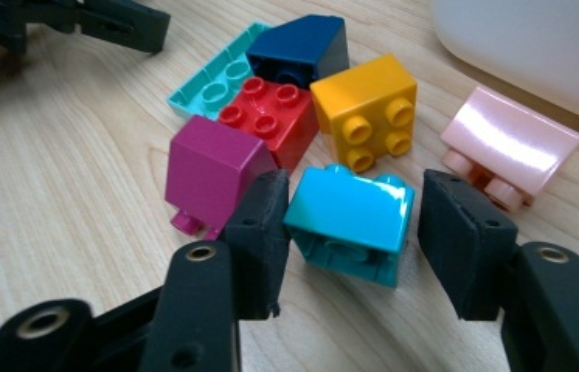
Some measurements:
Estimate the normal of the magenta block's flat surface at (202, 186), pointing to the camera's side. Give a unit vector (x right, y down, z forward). [-0.54, 0.21, -0.82]
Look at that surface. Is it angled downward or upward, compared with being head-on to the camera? Downward
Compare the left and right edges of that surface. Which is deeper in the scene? The left edge
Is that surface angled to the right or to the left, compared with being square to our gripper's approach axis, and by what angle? 27° to the left
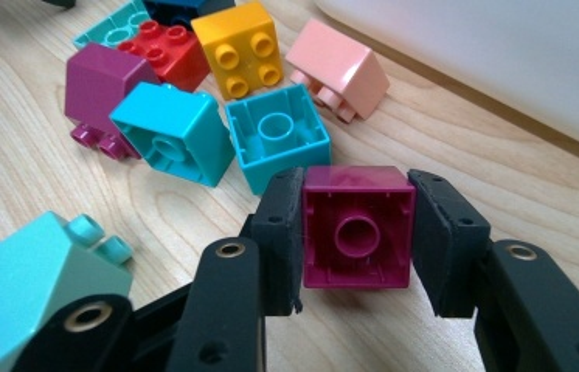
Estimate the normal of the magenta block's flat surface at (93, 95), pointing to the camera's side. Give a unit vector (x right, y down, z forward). [-0.42, 0.23, -0.88]
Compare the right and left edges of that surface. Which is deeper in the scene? The left edge
